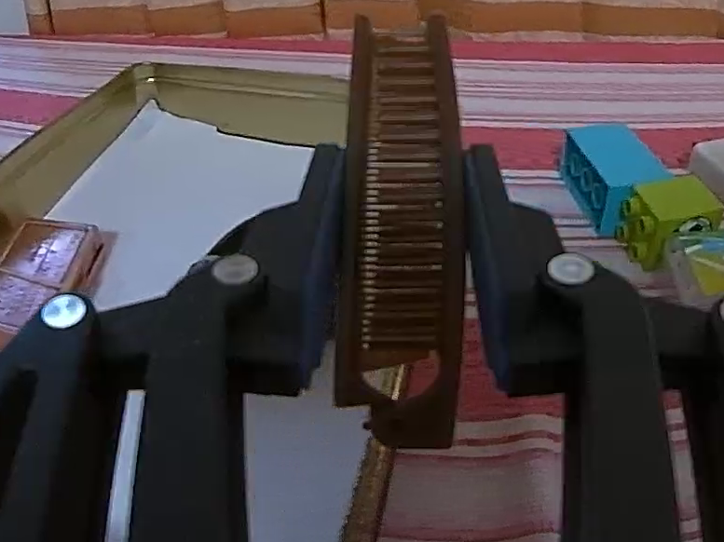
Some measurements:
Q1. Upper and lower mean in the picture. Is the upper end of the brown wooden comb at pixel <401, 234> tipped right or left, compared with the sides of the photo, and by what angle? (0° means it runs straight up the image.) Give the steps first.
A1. Ends: upper <403, 15>; lower <398, 449>
Result: Right by 1 deg

